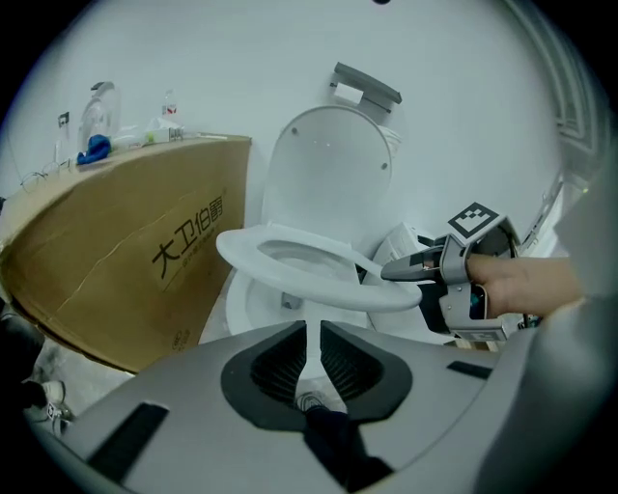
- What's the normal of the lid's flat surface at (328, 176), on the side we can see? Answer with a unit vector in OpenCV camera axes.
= [-0.02, 0.53, -0.85]
